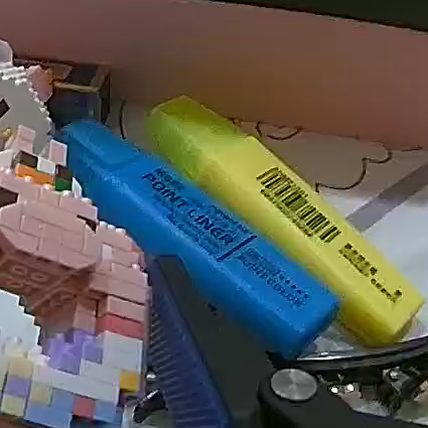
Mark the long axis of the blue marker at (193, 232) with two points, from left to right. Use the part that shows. (64, 127) and (319, 337)
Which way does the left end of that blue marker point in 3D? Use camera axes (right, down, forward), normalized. x=-0.71, y=-0.55, z=0.43
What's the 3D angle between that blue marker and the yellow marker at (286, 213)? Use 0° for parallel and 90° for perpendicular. 6°
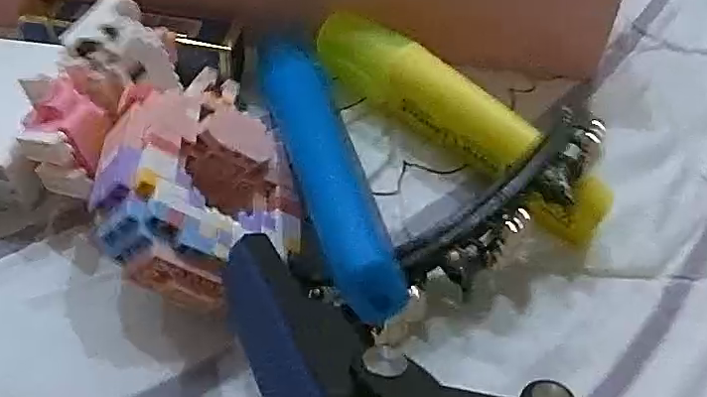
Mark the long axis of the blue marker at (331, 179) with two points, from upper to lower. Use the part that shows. (273, 35) and (380, 325)
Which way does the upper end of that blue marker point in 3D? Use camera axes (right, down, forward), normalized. x=-0.28, y=-0.69, z=0.67
